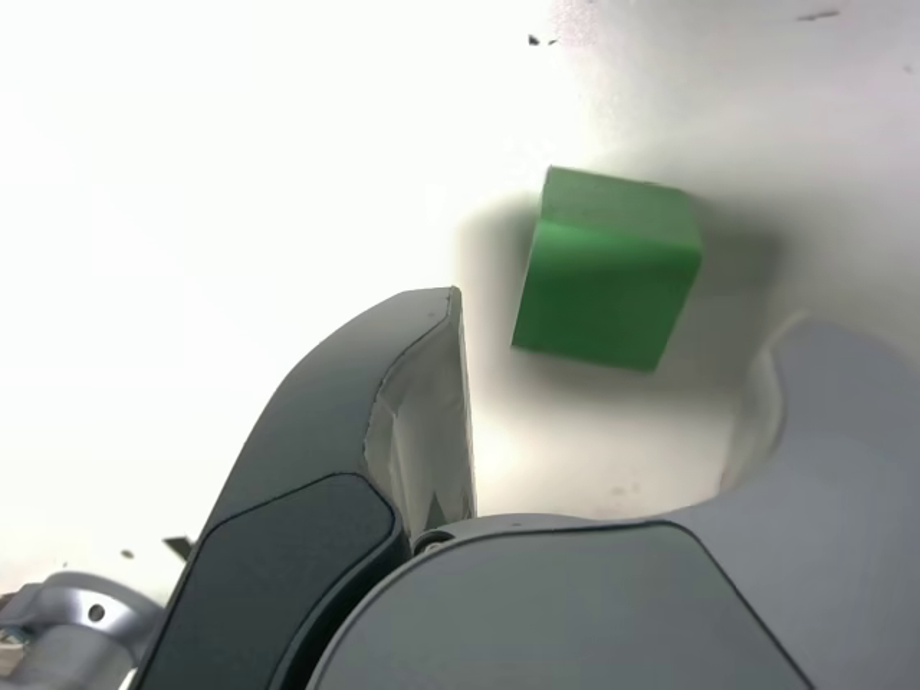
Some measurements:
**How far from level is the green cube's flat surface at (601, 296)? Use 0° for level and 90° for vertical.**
1°

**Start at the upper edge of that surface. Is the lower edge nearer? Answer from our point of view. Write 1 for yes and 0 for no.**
0

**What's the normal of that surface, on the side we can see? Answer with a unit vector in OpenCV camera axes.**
x=-0.19, y=0.56, z=-0.81

